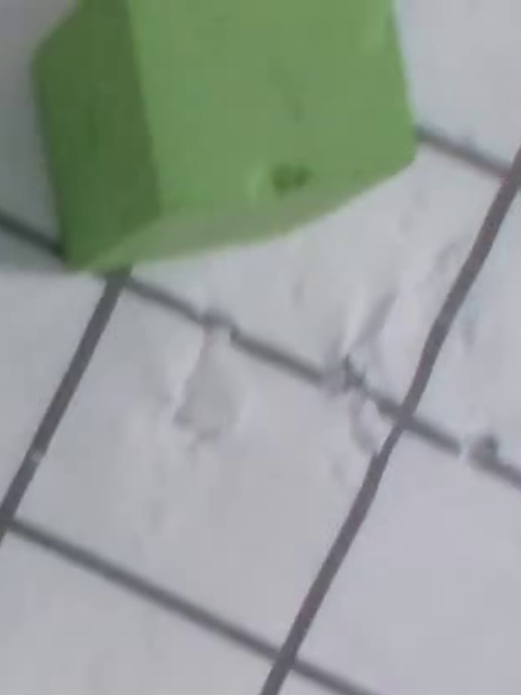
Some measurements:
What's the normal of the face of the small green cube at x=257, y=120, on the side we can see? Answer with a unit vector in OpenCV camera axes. x=0.41, y=-0.14, z=-0.90
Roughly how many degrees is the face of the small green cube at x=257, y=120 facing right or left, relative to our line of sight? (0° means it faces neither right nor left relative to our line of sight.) 25 degrees right.
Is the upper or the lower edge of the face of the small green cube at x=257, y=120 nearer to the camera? The lower edge.
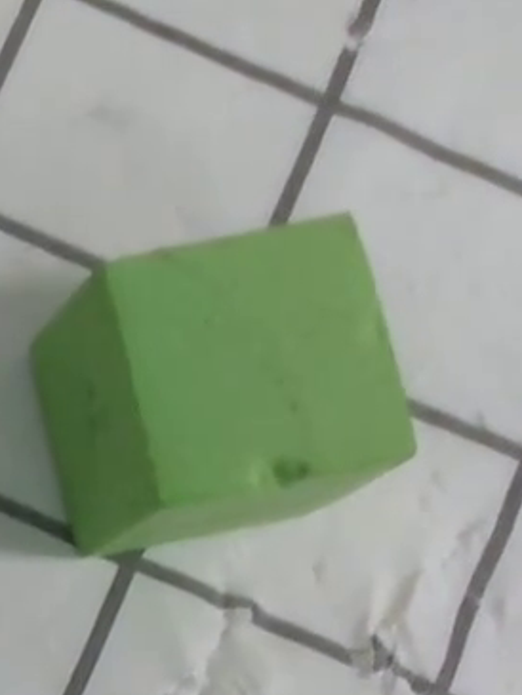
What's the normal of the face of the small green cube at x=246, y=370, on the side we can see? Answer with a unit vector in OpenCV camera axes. x=0.37, y=-0.30, z=-0.88
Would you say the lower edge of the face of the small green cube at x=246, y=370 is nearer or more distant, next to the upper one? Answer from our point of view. Nearer.
